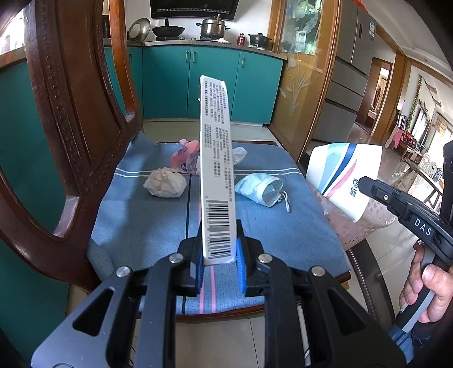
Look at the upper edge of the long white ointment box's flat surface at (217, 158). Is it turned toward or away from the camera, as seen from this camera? away
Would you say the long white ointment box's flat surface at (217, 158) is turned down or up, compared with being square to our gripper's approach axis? up
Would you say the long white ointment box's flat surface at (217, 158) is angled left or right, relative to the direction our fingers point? right
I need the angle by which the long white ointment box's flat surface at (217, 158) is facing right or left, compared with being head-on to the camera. right by 31°
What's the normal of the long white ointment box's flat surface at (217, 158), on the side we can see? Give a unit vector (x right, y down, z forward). x=0.52, y=-0.26, z=-0.81
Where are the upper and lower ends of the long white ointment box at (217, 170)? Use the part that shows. (213, 75) and (221, 265)
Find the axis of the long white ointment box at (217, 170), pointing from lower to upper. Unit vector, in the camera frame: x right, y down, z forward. x=-0.06, y=-0.96, z=0.27
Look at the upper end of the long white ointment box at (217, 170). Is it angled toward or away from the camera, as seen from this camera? away
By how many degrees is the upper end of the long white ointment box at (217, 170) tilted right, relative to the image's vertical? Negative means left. -3
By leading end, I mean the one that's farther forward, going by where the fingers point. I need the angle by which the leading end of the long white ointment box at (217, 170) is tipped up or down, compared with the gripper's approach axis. up by 58°
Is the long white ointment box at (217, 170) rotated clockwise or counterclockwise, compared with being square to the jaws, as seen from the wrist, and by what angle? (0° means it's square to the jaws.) counterclockwise by 3°
